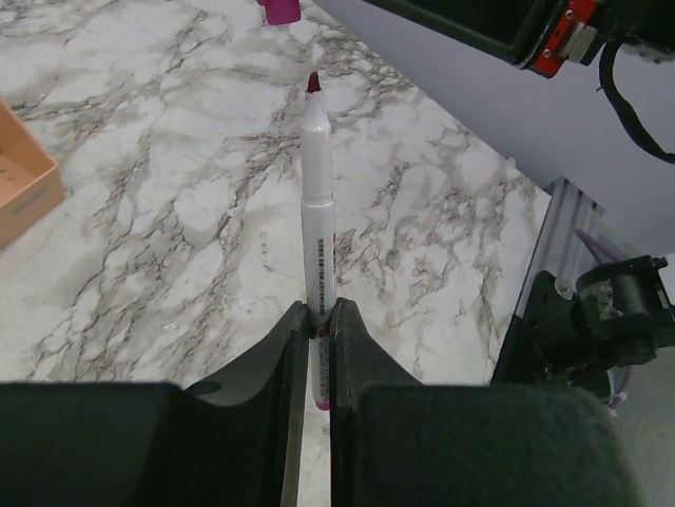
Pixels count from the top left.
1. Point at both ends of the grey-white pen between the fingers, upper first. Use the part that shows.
(x=315, y=72) and (x=321, y=410)
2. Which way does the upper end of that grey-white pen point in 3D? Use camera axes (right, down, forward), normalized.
[0.01, -0.85, -0.52]
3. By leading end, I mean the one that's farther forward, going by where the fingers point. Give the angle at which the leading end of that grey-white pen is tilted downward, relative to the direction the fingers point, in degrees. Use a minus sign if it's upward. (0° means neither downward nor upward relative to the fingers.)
-72
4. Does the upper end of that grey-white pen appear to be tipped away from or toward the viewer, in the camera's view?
toward the viewer
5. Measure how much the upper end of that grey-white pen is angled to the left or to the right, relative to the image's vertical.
to the left by 1°
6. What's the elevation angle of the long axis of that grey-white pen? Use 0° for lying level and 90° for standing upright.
54°
